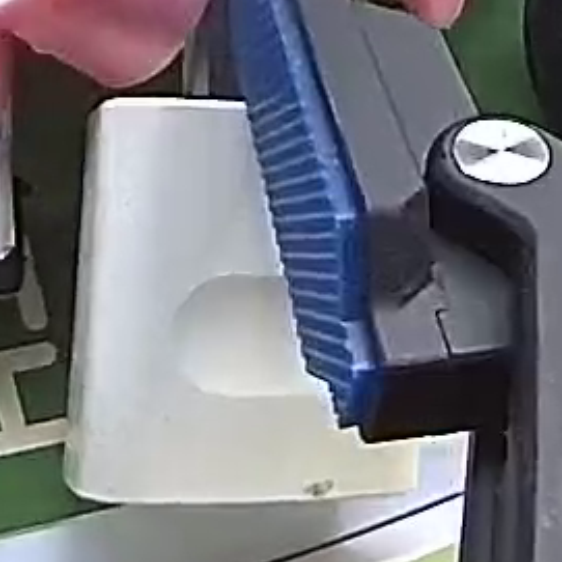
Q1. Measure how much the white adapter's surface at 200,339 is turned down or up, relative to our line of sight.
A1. 6 deg down

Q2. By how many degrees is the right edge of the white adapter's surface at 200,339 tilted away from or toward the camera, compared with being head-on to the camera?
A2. 8 deg away

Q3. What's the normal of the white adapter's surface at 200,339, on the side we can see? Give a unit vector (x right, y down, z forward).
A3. x=0.19, y=0.06, z=-0.98

